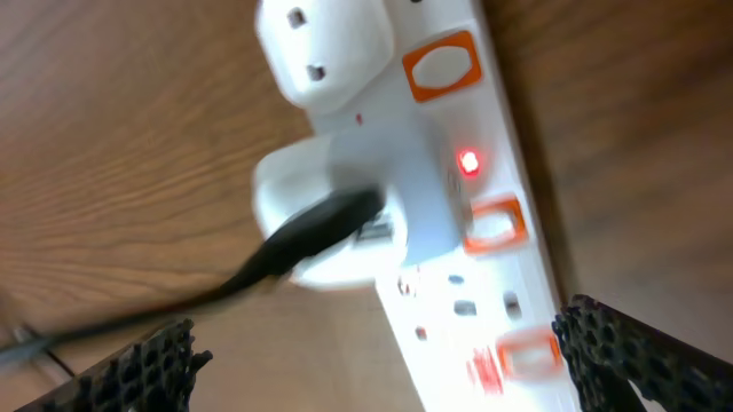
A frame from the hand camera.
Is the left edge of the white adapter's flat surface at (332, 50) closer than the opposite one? No.
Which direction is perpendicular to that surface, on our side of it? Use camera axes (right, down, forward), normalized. (-0.43, 0.41, -0.80)
